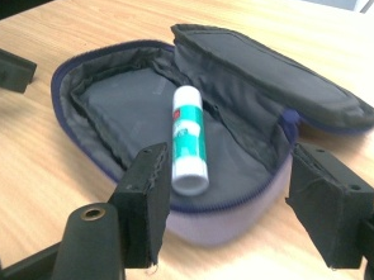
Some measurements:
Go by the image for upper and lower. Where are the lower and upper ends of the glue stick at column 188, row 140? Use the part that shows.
column 190, row 196 and column 187, row 85
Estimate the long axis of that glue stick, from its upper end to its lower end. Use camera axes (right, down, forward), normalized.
(0.02, 0.75, -0.67)
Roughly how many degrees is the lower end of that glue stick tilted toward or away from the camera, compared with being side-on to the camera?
Toward the camera by 44 degrees.
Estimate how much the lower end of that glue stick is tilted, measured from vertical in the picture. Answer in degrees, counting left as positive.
-2
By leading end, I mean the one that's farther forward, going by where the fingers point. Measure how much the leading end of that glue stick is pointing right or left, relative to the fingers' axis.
Left by 5 degrees.
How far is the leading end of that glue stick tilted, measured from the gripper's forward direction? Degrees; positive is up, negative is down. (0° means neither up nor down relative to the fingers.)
32
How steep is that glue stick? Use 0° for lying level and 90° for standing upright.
2 degrees.
